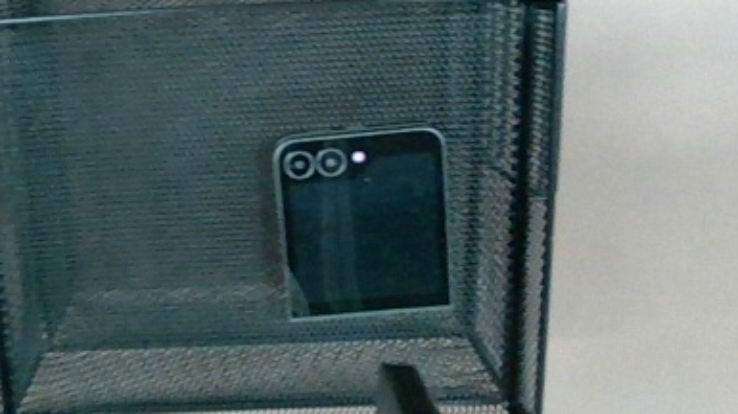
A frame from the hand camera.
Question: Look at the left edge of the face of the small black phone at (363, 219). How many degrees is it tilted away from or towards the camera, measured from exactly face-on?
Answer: towards the camera by 8 degrees

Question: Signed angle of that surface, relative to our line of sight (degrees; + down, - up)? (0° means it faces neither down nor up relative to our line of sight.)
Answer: 19

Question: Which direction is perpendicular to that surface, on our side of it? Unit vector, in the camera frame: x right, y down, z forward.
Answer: x=0.15, y=0.30, z=-0.94

